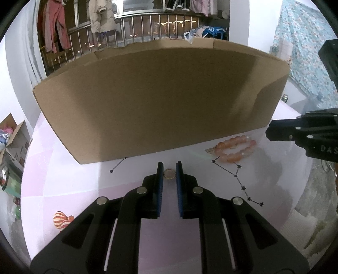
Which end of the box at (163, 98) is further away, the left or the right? the right end
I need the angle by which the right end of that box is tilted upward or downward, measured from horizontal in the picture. upward by 10°
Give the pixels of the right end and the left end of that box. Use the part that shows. (292, 88) and (40, 134)
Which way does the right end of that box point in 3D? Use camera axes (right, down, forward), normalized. (0.97, -0.21, 0.09)
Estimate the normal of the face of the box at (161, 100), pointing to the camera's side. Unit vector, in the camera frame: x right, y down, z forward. (0.22, 0.73, -0.65)
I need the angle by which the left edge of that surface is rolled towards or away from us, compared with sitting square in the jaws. towards us by 13°
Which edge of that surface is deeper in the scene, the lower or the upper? the lower edge
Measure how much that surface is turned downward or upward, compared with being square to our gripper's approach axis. downward by 32°
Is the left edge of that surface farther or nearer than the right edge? nearer
